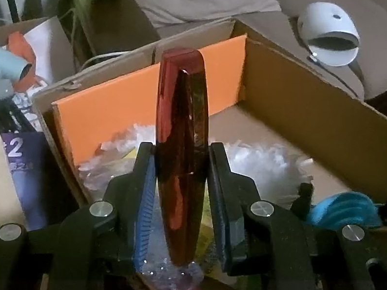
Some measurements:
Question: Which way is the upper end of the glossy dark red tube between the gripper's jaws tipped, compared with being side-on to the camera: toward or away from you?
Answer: Toward.

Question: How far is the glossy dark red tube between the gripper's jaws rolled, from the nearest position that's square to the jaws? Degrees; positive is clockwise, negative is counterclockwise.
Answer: -1

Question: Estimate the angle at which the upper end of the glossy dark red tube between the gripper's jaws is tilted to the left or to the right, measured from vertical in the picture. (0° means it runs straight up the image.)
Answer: 1 degree left.

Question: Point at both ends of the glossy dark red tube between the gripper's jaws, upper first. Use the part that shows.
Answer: x=180, y=48 and x=183, y=265

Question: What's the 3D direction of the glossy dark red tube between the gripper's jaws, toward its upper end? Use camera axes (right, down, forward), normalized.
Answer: (0.00, -0.92, -0.40)

